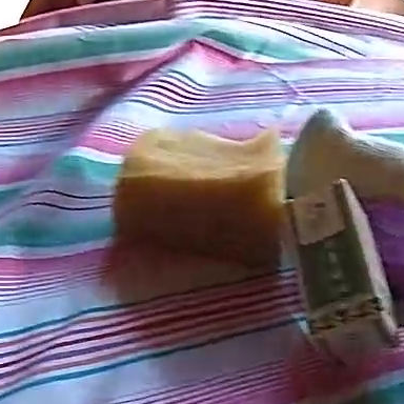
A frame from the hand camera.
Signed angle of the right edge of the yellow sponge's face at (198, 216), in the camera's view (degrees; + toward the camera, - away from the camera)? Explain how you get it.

Normal (right, down, forward): x=-0.16, y=0.60, z=-0.78
Result: 12

